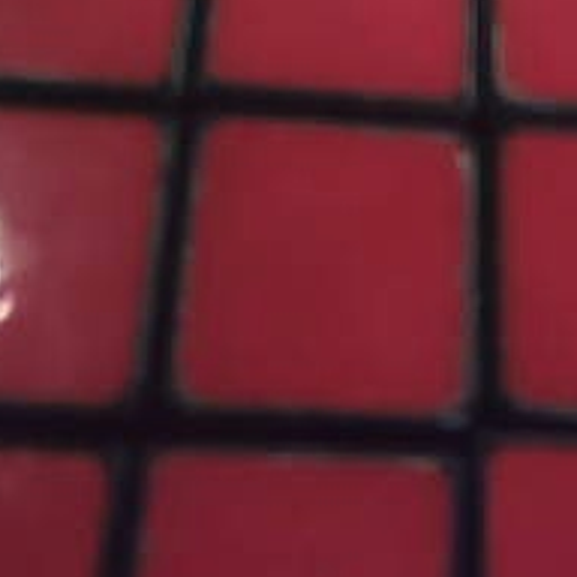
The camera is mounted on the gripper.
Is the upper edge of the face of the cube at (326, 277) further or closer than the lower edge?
further
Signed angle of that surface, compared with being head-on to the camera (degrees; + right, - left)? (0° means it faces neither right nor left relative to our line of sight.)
6
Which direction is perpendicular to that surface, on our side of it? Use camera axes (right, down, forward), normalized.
x=0.07, y=-0.21, z=-0.97
